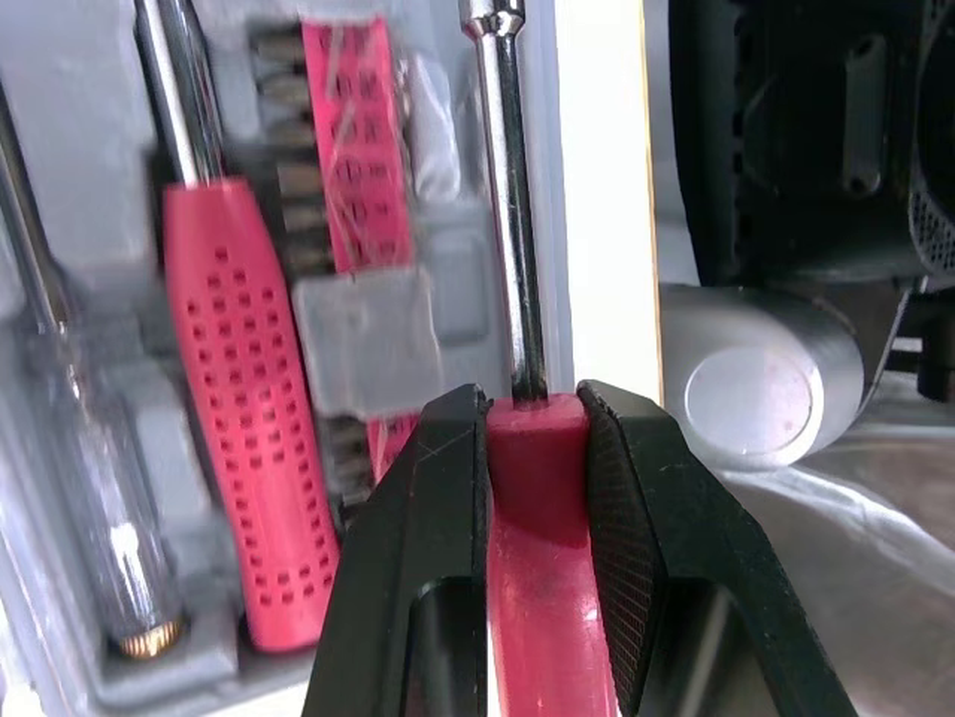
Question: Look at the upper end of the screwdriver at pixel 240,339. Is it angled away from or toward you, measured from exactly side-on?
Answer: toward

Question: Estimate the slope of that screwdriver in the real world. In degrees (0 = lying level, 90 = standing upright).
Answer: 0 deg

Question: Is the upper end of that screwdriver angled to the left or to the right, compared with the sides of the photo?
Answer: left

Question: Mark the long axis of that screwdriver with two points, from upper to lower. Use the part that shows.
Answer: 165,0 and 309,643

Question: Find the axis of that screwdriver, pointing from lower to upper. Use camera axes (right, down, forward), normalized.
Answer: (-0.12, -0.96, -0.24)

